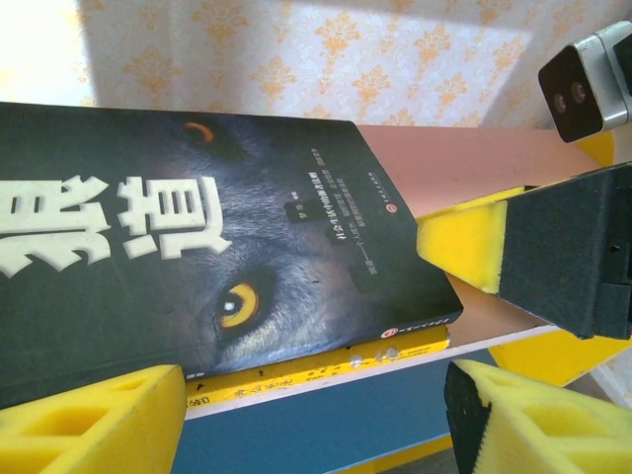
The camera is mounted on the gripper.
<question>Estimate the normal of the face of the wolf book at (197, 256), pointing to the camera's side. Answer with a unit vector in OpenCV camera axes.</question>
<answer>[0.27, -0.62, -0.74]</answer>
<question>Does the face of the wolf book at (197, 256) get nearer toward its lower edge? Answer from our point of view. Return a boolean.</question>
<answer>True</answer>
